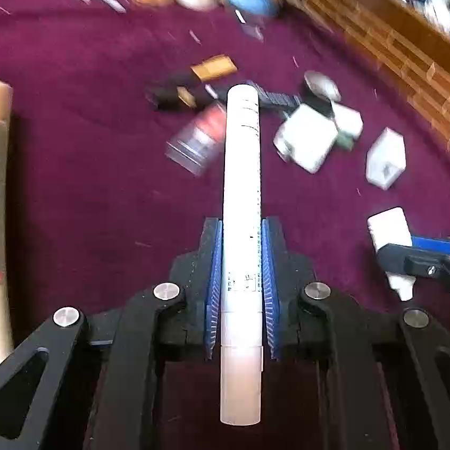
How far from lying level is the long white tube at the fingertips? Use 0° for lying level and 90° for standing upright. 6 degrees.
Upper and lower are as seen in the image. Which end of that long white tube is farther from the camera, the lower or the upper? The upper end.
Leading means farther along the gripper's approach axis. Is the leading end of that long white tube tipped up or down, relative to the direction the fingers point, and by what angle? 35 degrees up.
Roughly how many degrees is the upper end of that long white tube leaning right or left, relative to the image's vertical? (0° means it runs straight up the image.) 0 degrees.
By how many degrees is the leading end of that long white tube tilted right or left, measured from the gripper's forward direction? 1 degree right.
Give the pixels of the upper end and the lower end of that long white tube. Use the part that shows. (x=242, y=84) and (x=242, y=425)
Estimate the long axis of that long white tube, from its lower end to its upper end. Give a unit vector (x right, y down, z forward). x=0.03, y=-0.90, z=0.44
